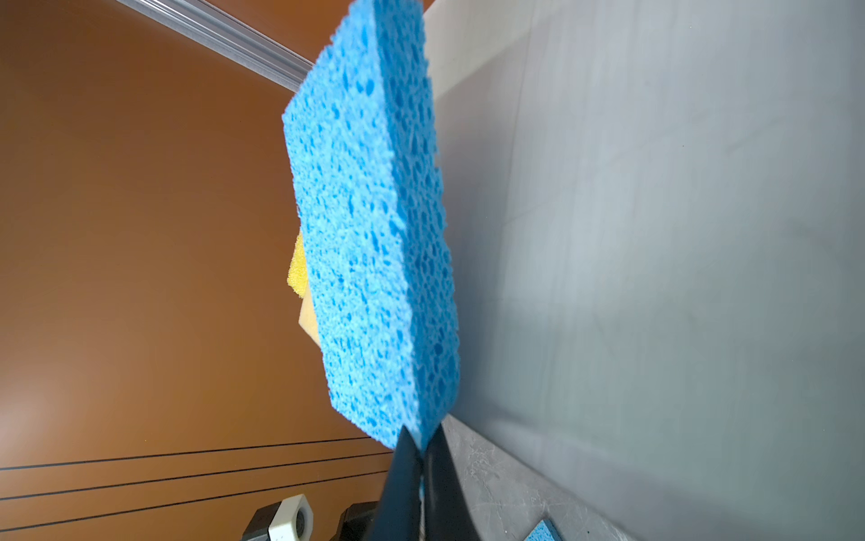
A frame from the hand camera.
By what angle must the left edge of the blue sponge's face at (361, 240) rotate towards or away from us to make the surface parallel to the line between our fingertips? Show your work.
Normal (right, down, forward): (-0.69, 0.20, -0.70)
Line between the fingertips: (1.00, 0.00, 0.04)
Result: Turn it towards us by 46 deg.
